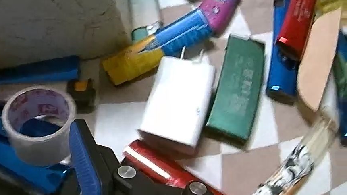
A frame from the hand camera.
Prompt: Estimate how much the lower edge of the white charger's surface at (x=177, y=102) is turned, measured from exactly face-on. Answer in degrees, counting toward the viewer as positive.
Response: 23

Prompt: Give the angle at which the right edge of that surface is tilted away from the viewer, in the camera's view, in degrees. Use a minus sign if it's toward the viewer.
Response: -2

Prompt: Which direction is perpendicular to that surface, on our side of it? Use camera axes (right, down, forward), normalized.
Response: x=-0.05, y=-0.41, z=-0.91

